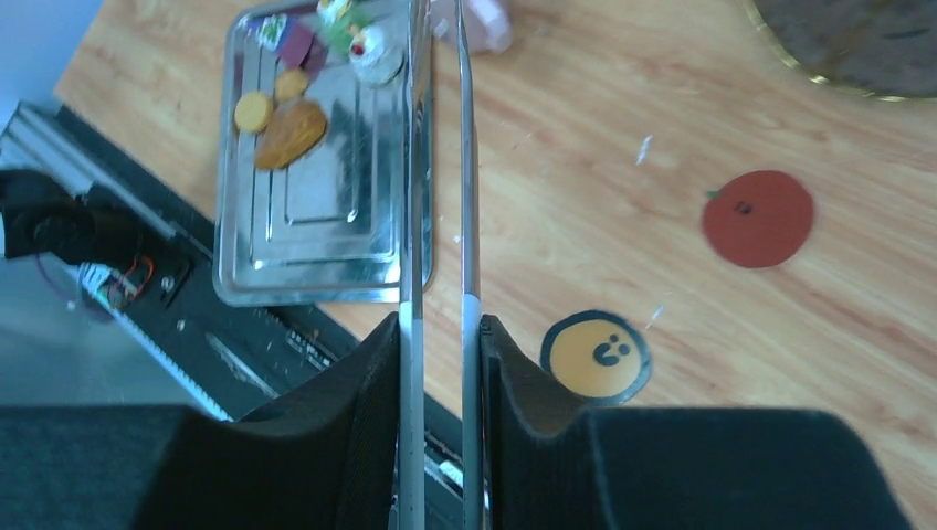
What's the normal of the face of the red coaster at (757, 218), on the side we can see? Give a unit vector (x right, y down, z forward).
[-0.28, -0.11, -0.95]

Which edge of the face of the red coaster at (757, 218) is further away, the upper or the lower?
upper

